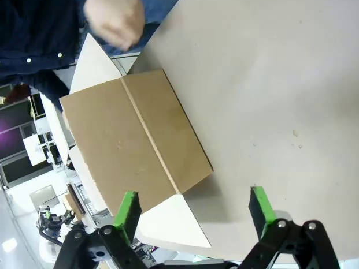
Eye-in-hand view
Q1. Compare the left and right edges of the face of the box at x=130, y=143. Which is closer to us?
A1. left

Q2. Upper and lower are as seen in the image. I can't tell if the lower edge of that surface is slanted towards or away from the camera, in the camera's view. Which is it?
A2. towards

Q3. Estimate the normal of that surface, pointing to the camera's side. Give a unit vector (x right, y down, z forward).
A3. (0.36, -0.20, -0.91)

